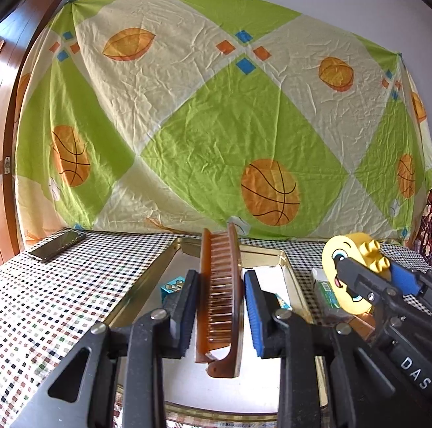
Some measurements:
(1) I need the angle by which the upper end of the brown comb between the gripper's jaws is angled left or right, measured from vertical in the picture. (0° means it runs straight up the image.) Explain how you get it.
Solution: Ends: upper 222,223; lower 217,378
Result: Right by 2 degrees
